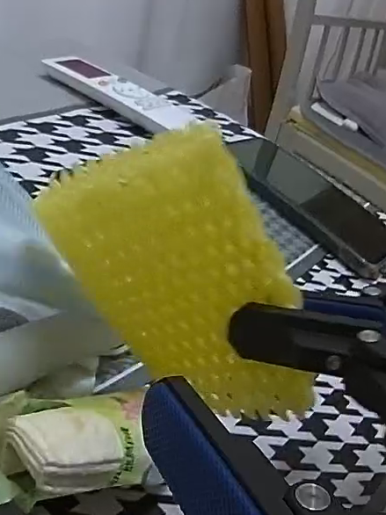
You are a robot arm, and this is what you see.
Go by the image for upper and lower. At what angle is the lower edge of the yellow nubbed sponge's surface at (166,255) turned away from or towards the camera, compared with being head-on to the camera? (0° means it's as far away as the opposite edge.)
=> 33° away
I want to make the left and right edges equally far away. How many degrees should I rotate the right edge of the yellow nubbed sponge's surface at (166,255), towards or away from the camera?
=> Turn it 9° away from the camera
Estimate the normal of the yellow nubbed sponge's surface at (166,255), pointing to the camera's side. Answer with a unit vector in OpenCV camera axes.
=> x=-0.10, y=0.54, z=-0.83
